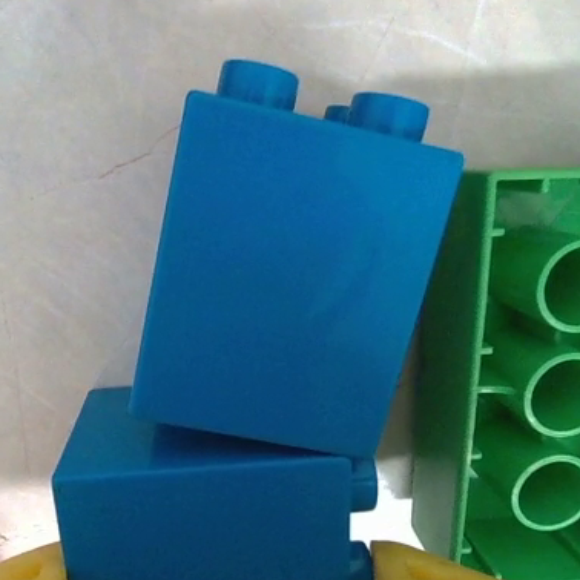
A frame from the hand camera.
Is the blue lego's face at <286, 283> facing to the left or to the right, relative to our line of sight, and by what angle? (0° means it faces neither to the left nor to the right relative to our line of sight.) right by 8 degrees
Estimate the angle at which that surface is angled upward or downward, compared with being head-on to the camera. down by 11 degrees
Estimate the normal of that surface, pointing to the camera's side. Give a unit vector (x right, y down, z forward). x=0.15, y=0.20, z=-0.97
